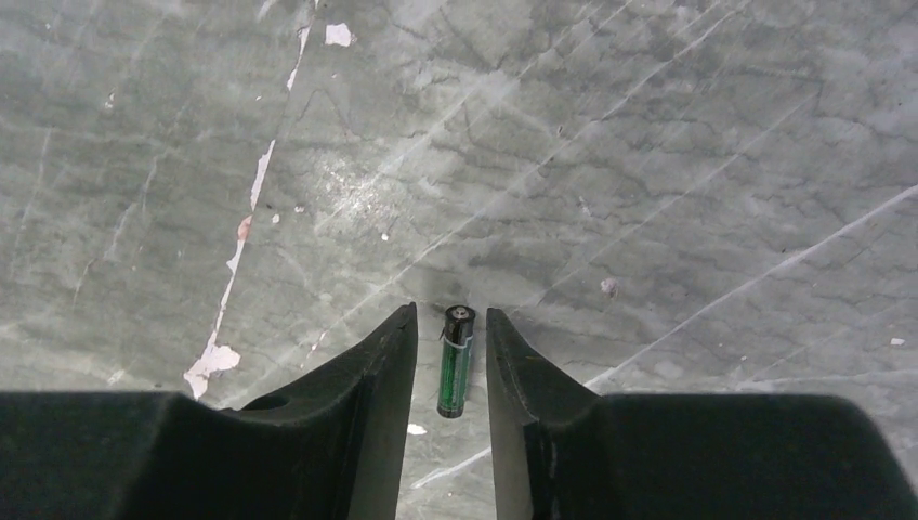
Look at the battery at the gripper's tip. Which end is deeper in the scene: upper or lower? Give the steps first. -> Ends: lower (x=449, y=417); upper (x=460, y=305)
Axis, upper to lower (right, down, forward): (-0.09, 0.94, 0.32)
Result: Lower
